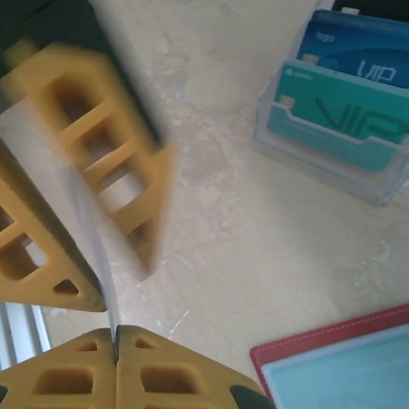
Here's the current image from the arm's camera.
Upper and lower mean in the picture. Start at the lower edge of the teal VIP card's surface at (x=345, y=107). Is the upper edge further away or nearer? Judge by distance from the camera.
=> Nearer
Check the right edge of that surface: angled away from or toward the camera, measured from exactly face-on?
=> Toward
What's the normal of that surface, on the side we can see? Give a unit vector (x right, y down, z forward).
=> x=-0.61, y=0.42, z=-0.67
